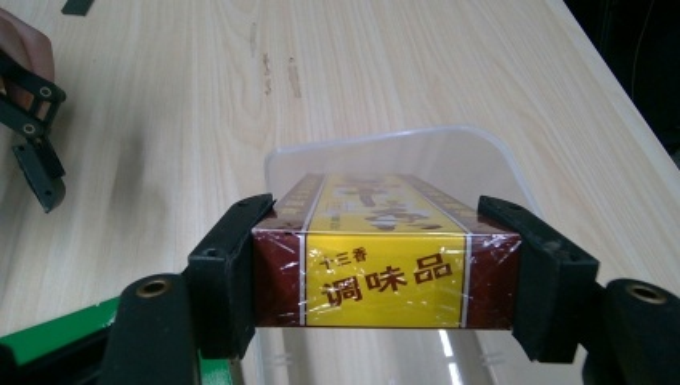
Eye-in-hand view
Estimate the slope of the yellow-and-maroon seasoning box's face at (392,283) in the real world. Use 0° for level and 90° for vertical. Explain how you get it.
Normal (right, down, forward): x=0.02, y=0.23, z=-0.97
Up: x=0.07, y=-0.46, z=-0.89
Result: 41°
